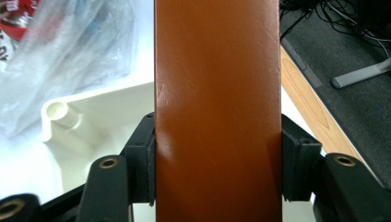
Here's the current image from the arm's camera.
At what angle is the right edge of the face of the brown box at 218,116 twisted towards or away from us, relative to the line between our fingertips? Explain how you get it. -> Normal (right, down, forward): [0.01, 0.00, -1.00]
Line between the fingertips: [1.00, 0.01, 0.01]
Result: 0°.
